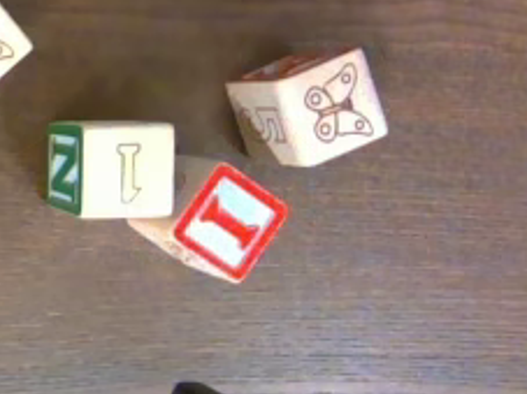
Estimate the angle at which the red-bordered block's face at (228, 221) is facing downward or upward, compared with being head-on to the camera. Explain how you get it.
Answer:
Normal (right, down, forward): [0.58, 0.12, -0.81]
Result: 10° downward.
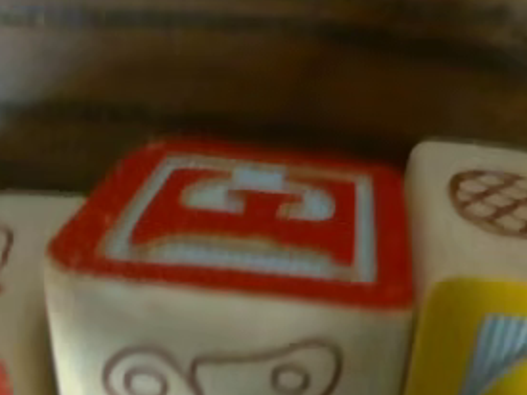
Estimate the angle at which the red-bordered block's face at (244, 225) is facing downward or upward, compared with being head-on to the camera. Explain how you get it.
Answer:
Normal (right, down, forward): [0.04, -0.89, -0.45]
Result: 60° upward.
